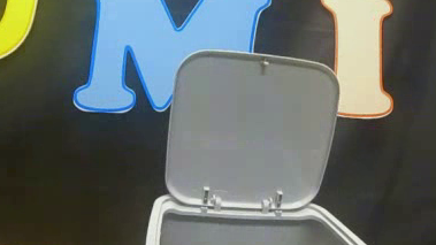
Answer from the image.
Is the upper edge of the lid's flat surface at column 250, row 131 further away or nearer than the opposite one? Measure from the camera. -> Nearer.
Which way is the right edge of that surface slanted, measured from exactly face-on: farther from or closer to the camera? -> Farther.
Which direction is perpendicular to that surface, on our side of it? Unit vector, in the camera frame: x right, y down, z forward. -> [0.17, 0.25, -0.95]
